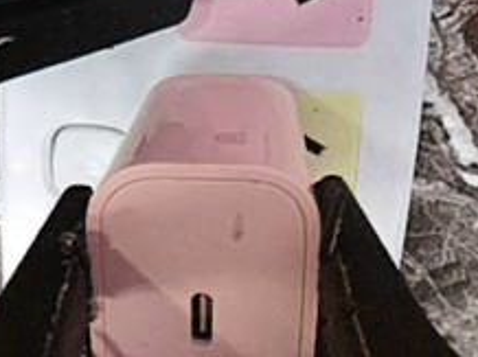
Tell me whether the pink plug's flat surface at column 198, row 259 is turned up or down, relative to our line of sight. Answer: Down
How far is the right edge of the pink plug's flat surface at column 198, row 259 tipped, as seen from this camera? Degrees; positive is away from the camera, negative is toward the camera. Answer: -5
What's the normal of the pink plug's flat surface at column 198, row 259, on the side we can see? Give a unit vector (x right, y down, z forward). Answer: x=-0.03, y=0.40, z=-0.92
